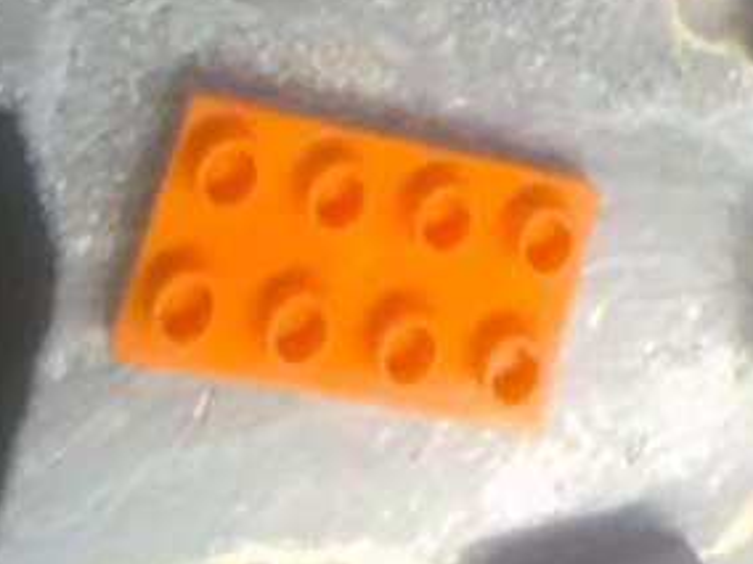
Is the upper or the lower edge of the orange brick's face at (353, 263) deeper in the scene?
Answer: the lower edge
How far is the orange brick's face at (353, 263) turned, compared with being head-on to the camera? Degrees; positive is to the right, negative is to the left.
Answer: 5
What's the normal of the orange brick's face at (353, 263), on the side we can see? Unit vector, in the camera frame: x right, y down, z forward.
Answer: x=0.10, y=0.27, z=-0.96
